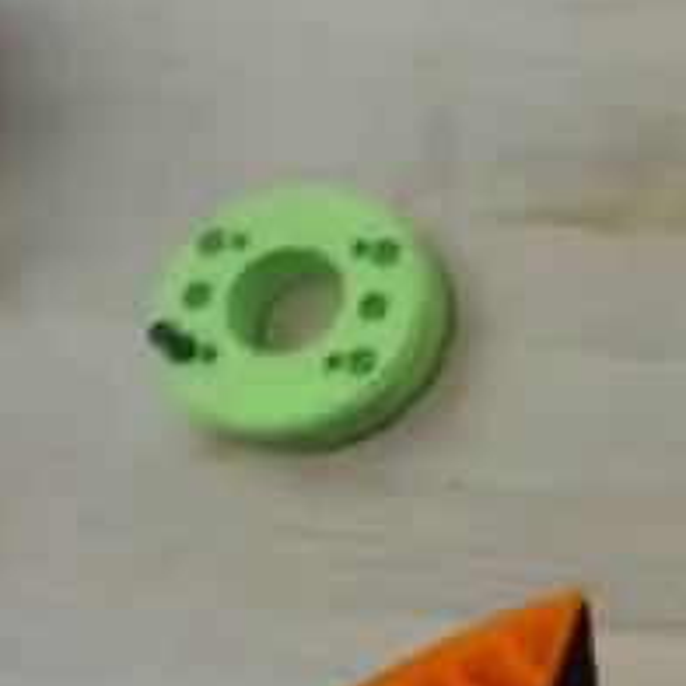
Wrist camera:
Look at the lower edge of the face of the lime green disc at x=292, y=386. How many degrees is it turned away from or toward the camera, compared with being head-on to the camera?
Toward by 27°.
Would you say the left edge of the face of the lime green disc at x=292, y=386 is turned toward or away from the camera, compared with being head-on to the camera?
Away.
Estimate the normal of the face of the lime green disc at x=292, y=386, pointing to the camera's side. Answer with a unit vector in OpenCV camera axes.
[-0.40, -0.44, -0.80]
